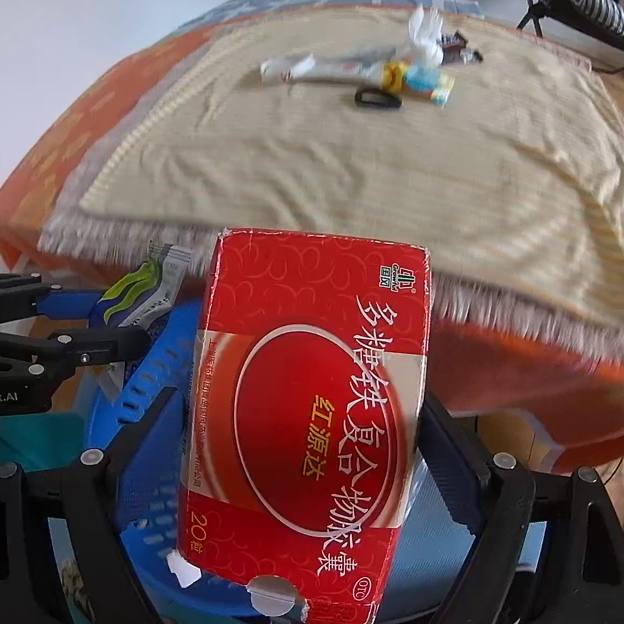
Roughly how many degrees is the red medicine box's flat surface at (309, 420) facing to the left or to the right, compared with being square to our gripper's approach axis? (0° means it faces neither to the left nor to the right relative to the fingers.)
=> 10 degrees left
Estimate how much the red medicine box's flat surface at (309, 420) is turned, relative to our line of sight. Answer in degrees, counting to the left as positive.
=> 6
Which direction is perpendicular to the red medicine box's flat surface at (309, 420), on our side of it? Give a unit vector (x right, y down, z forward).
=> [-0.10, -0.22, -0.97]
